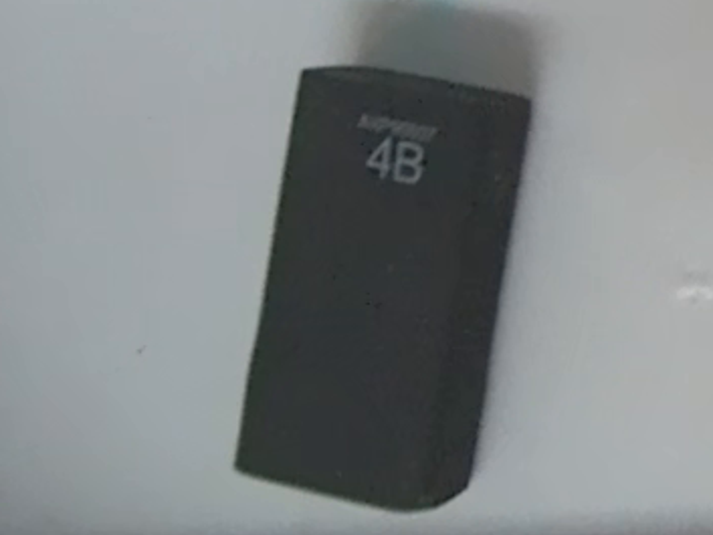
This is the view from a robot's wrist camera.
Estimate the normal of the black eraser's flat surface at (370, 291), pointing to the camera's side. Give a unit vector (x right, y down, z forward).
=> x=-0.57, y=0.18, z=-0.80
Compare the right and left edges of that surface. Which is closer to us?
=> right
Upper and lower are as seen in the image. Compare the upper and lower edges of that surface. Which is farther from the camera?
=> lower
